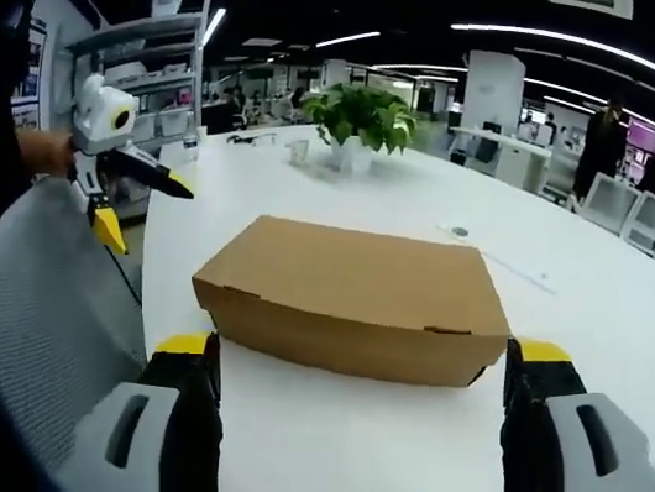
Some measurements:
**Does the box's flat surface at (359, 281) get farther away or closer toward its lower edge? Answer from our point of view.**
closer

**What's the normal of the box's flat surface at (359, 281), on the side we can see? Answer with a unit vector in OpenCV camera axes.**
[0.03, -0.86, -0.52]

